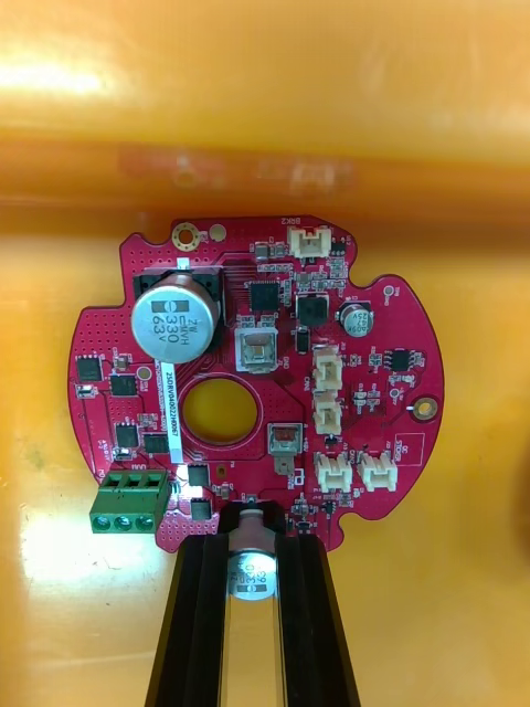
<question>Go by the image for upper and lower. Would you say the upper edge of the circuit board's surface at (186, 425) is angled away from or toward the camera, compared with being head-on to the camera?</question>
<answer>toward</answer>
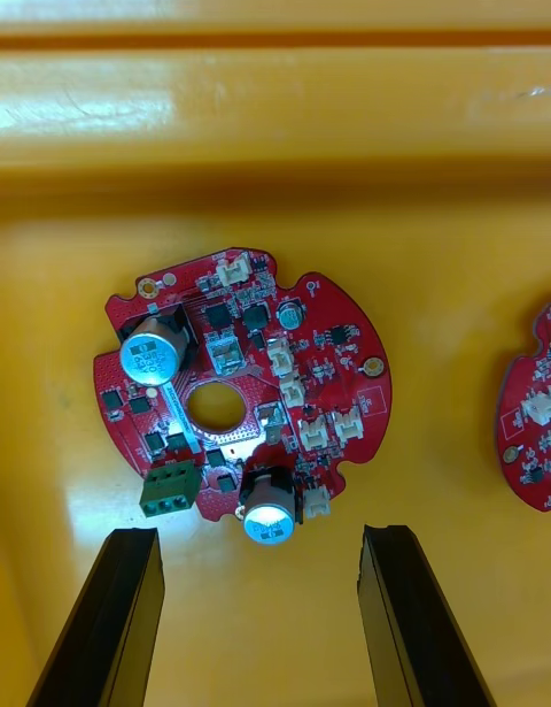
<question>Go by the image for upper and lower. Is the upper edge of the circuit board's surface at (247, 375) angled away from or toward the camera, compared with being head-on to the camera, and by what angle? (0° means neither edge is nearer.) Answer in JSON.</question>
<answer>{"direction": "toward", "degrees": 27}</answer>
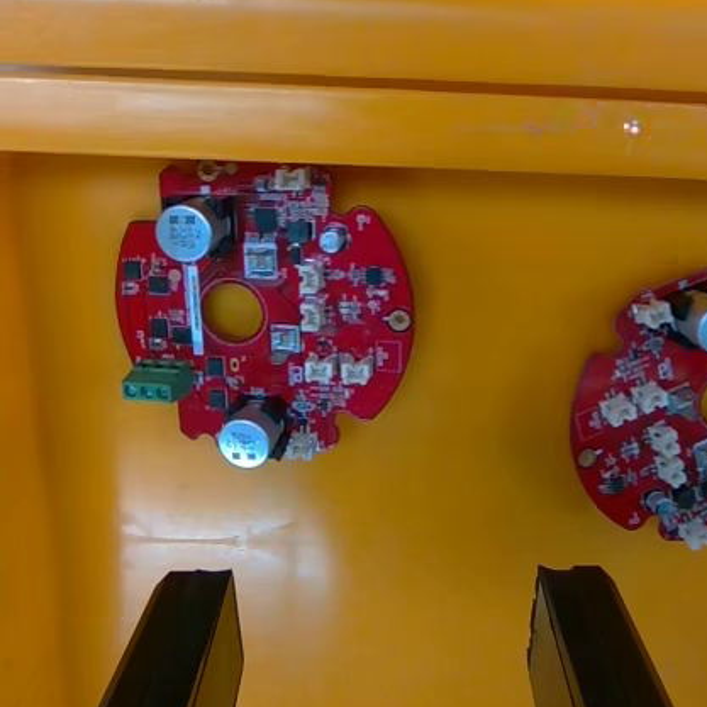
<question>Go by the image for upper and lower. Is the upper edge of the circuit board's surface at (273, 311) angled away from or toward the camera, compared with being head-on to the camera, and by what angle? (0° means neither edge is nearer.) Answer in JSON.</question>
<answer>{"direction": "toward", "degrees": 19}</answer>
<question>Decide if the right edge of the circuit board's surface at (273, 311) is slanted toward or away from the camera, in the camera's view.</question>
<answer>toward</answer>
